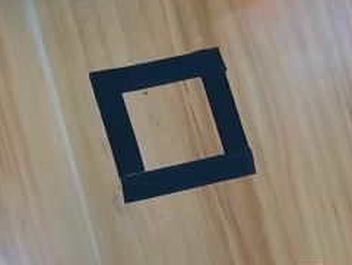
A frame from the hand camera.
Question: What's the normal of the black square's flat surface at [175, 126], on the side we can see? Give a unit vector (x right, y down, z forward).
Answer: (0.21, -0.33, -0.92)

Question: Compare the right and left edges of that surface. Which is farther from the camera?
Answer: The right edge

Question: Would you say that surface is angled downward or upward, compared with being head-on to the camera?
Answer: Upward

